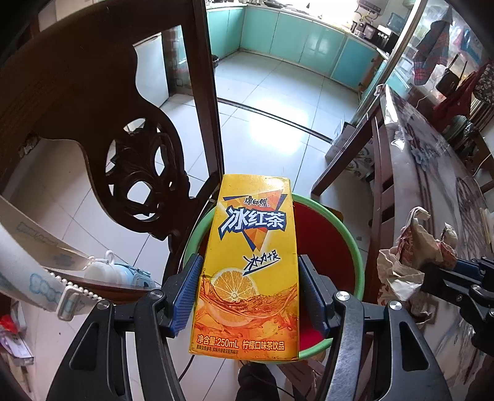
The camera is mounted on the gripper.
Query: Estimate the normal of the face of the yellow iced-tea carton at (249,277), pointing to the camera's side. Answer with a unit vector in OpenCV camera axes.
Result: (0.04, -0.64, -0.76)
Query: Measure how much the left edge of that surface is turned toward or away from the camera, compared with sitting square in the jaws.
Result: toward the camera by 2°
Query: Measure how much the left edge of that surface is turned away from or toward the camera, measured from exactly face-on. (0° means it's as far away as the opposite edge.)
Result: toward the camera by 3°
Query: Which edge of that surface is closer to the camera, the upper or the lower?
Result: the lower edge
